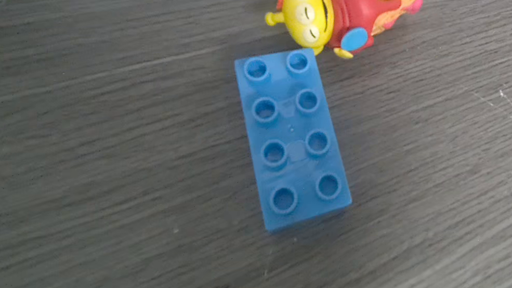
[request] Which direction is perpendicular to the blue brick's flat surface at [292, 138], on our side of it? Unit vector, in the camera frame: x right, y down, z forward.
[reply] (-0.17, -0.30, -0.94)
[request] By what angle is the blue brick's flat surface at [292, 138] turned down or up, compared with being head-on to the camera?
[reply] up by 19°
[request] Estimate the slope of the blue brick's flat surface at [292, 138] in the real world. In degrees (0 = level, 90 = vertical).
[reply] 4°
